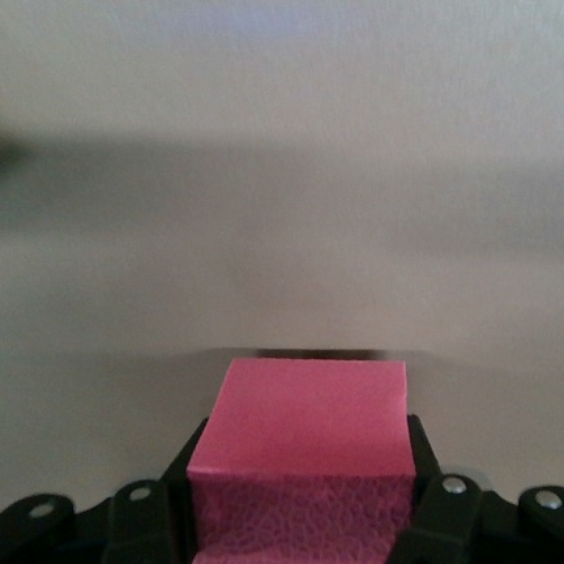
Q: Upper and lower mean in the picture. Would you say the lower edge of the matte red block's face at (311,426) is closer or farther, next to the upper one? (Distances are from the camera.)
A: closer
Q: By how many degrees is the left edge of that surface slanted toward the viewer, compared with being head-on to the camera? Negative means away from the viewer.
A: -2
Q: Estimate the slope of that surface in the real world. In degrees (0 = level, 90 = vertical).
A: 88°
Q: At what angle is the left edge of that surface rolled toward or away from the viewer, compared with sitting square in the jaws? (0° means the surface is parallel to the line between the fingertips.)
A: toward by 1°
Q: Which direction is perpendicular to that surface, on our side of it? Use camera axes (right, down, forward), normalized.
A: x=-0.03, y=-0.94, z=-0.35
